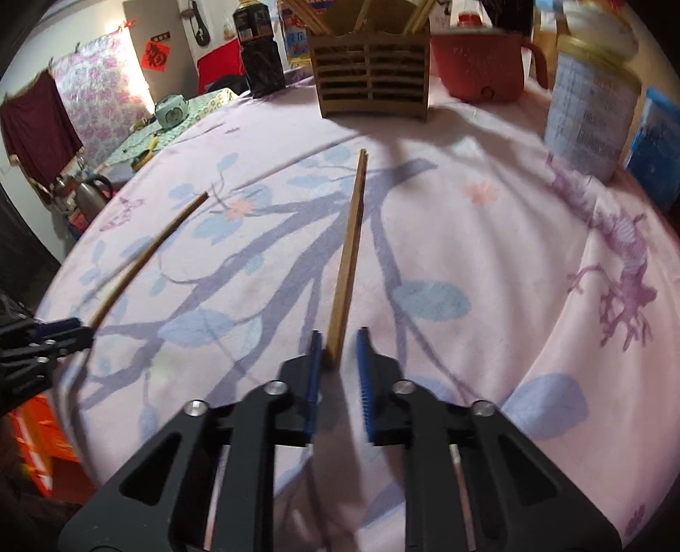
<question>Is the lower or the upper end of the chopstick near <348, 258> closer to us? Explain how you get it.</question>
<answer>Ends: lower <331, 367>; upper <364, 149>
Axis, upper to lower (right, down, forward): (-0.14, 0.82, -0.56)
Result: Lower.</answer>
